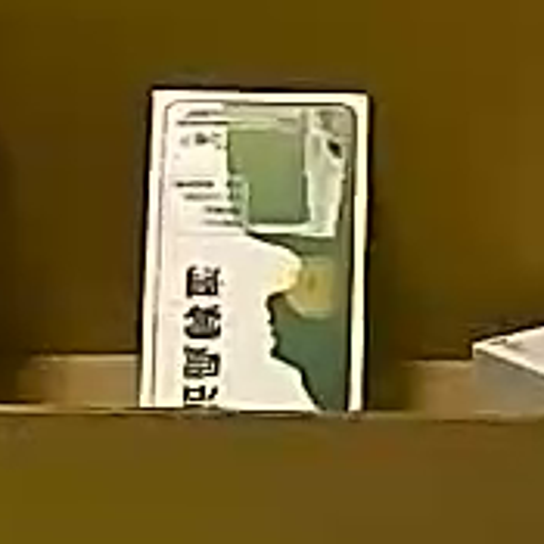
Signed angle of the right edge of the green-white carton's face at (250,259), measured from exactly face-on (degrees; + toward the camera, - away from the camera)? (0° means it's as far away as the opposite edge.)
0
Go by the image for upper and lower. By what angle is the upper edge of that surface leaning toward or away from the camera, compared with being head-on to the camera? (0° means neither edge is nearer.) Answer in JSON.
{"direction": "away", "degrees": 15}
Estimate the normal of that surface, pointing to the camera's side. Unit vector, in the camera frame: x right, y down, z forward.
x=0.01, y=-0.26, z=-0.97
